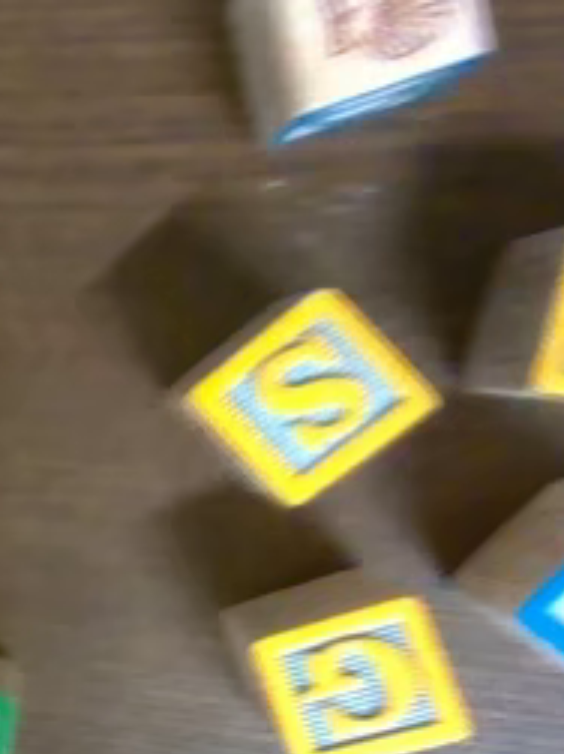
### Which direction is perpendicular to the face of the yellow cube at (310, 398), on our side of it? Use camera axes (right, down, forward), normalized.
[0.22, 0.02, -0.97]

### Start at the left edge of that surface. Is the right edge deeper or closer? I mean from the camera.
deeper

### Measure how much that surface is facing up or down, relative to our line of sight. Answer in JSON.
{"direction": "down", "degrees": 2}

